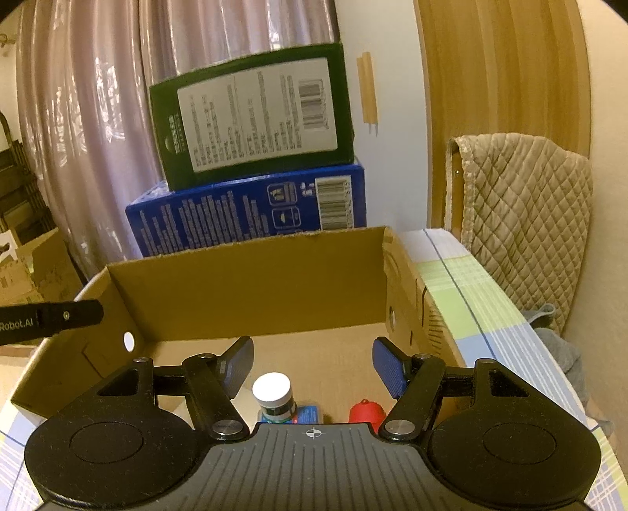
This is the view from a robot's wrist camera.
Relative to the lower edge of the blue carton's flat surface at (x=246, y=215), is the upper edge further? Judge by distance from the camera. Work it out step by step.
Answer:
Normal (right, down, forward): x=-0.01, y=0.48, z=-0.88
Result: No
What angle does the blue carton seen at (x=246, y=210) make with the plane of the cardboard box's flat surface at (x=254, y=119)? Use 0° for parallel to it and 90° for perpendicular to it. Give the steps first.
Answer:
Ends: left (x=128, y=233); right (x=366, y=196)
Axis, right to left (right, down, forward): x=-0.99, y=0.11, z=0.07
Other normal: x=-0.01, y=0.50, z=-0.87
Result: 0 degrees
